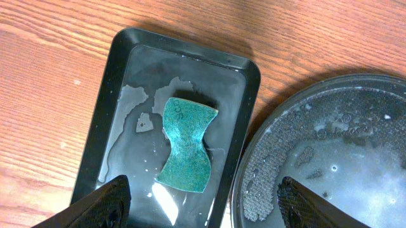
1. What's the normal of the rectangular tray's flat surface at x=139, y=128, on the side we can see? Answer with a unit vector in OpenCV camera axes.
x=0.01, y=0.01, z=-1.00
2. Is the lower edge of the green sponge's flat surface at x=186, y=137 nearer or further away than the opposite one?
further away
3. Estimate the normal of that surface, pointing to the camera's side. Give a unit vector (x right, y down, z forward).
x=0.08, y=0.11, z=-0.99
